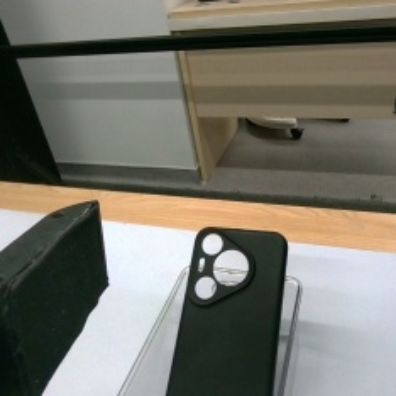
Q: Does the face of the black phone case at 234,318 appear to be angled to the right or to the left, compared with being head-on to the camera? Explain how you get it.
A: Normal (right, down, forward): [-0.31, -0.37, -0.87]
Result: Left.
